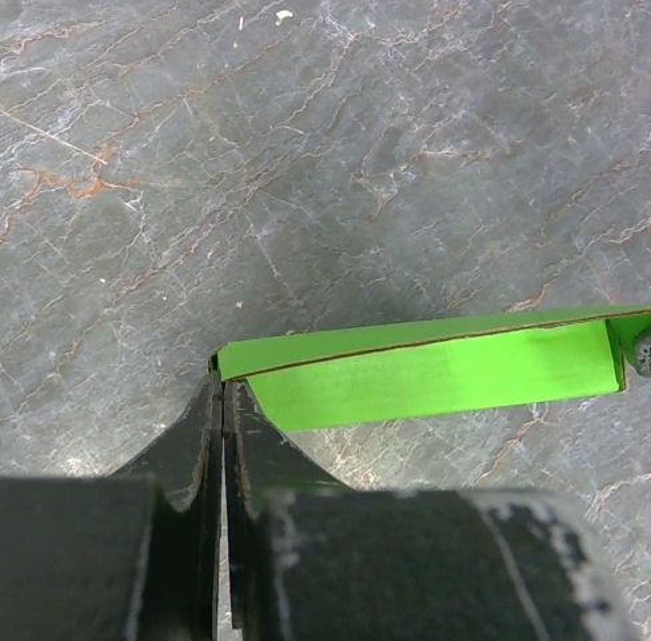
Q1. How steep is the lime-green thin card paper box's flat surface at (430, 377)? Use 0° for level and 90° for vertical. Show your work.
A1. Normal (right, down, forward): (0.27, 0.34, -0.90)
Up: (0.24, -0.18, -0.95)
Result: 31 degrees

